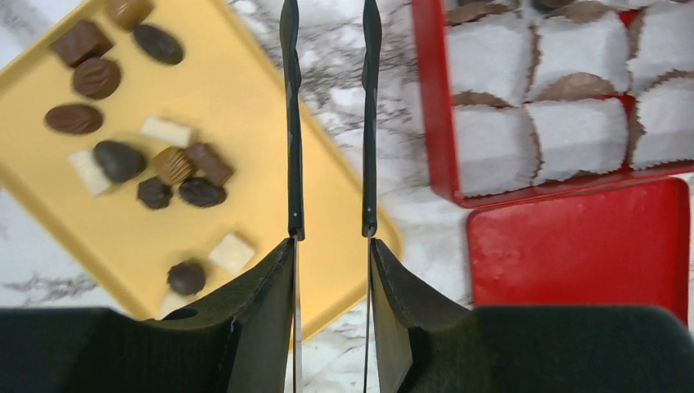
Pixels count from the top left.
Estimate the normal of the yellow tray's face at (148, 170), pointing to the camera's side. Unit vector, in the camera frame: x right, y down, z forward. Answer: [0.07, 0.16, -0.98]
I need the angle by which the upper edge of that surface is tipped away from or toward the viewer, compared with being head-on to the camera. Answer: 6° toward
